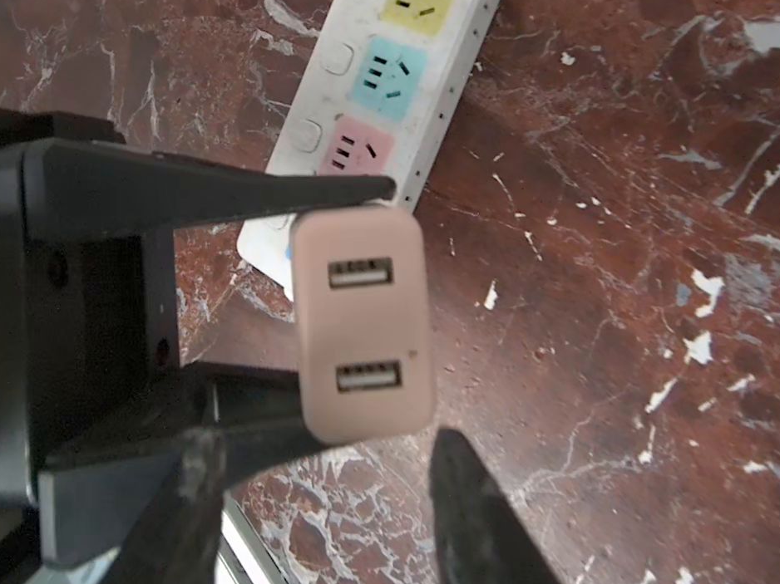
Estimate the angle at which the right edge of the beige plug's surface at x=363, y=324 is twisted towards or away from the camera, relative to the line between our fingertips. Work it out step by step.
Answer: Normal (right, down, forward): [0.13, 0.14, -0.98]
Line between the fingertips: [0.99, -0.02, 0.13]
Result: 0°
